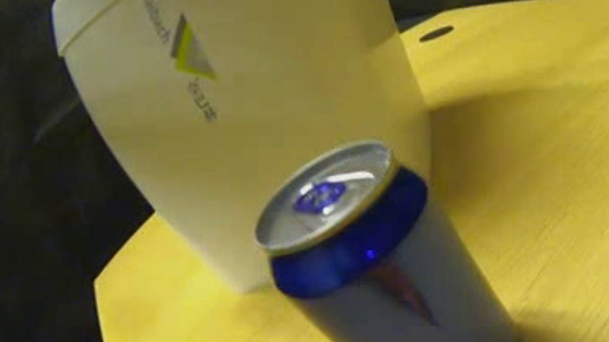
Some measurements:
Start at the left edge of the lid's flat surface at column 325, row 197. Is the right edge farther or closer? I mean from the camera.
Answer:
Closer
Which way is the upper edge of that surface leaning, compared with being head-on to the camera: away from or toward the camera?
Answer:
Away
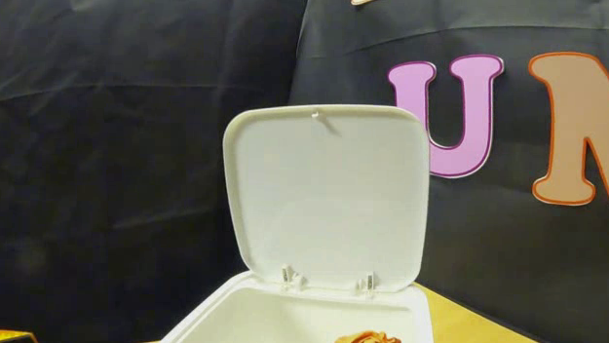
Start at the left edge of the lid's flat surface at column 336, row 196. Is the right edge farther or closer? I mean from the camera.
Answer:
Closer
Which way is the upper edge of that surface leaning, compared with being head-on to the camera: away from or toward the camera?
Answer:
Toward
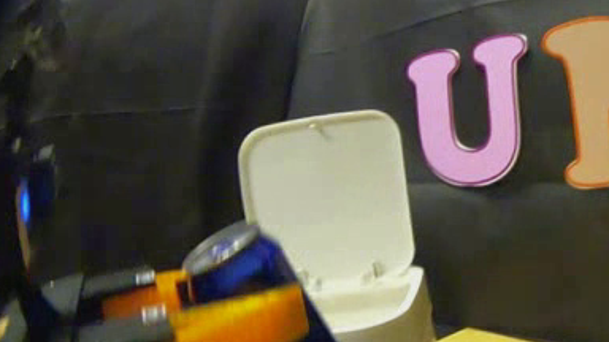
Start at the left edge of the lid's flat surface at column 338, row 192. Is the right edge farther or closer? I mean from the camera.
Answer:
Closer
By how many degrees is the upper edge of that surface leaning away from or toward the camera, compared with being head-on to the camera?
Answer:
4 deg toward
